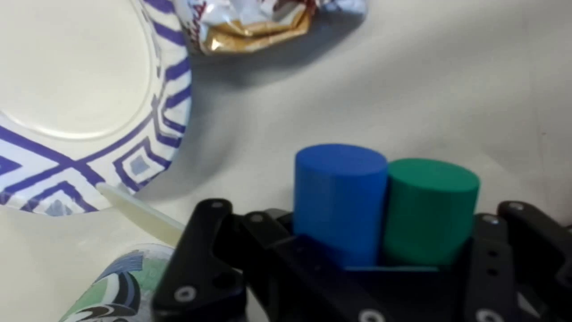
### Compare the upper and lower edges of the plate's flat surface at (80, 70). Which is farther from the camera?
the lower edge

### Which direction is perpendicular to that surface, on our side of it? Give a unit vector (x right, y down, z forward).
(-0.01, 0.44, -0.90)

